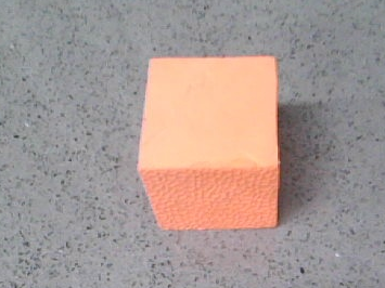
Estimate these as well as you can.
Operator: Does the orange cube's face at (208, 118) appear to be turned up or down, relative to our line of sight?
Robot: up
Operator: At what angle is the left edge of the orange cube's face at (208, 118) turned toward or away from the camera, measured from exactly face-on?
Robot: away from the camera by 5°
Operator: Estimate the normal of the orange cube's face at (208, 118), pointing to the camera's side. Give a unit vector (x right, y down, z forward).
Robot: (-0.10, -0.57, -0.82)
